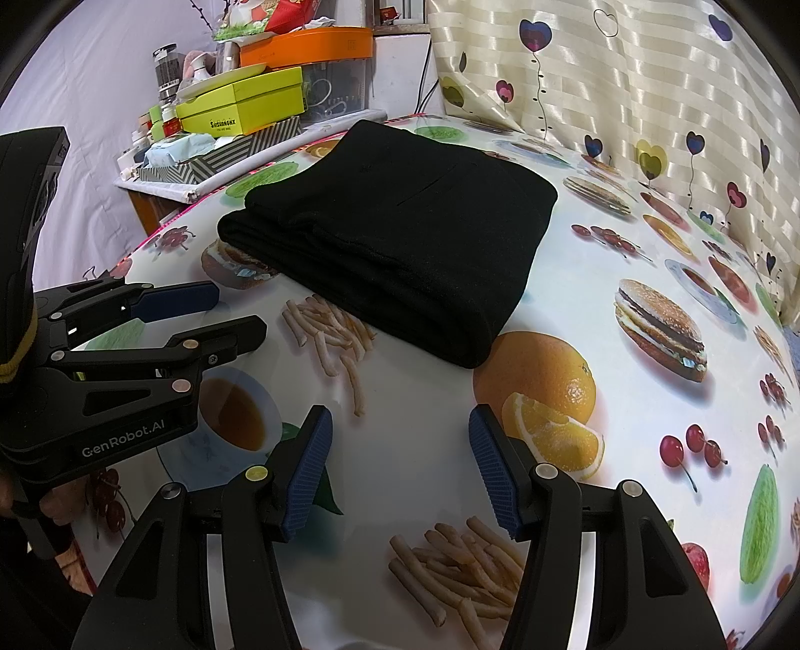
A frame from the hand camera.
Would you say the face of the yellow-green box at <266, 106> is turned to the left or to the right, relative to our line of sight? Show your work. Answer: Normal (right, down, forward): (0.84, 0.43, -0.34)
Result: Right.
